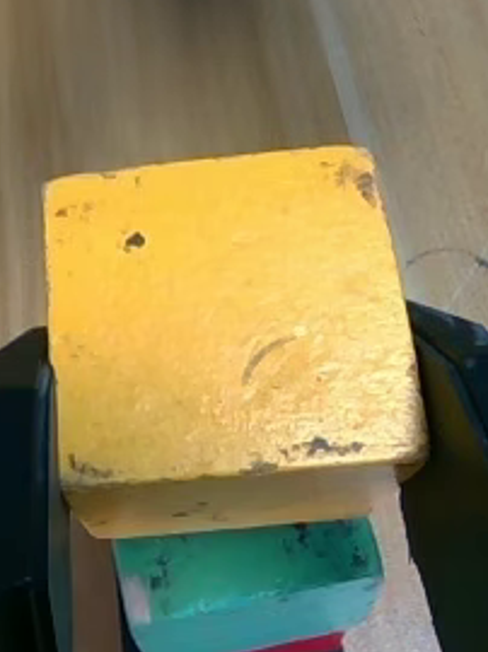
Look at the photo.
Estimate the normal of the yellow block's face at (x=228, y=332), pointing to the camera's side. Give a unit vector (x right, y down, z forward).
(0.04, -0.35, -0.94)
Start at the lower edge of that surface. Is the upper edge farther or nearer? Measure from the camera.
farther
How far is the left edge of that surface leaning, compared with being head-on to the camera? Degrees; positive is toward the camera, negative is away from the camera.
2
